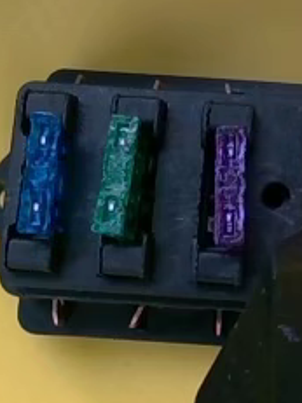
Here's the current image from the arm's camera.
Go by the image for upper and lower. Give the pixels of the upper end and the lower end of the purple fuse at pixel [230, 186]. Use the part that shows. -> [232, 126] and [228, 247]
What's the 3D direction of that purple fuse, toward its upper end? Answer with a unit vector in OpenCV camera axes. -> [0.06, -0.97, 0.22]
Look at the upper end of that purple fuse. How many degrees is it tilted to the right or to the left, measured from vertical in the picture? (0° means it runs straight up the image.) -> 2 degrees to the right
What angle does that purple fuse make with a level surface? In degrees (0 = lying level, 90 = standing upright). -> 5 degrees
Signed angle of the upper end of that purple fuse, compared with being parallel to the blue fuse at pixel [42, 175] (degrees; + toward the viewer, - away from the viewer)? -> -3
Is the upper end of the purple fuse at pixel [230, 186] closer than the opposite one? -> no
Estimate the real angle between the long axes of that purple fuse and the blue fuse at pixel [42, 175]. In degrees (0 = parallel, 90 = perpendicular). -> 3 degrees
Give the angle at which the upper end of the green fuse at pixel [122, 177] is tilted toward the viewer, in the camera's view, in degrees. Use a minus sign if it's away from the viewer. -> -10
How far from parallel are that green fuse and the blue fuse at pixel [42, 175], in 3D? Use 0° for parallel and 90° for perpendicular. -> 3 degrees
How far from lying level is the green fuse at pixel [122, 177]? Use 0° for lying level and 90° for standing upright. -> 1 degree
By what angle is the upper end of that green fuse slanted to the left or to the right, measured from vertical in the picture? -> 7 degrees to the right
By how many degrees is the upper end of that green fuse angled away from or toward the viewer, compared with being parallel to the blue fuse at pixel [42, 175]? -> 1 degree toward the viewer
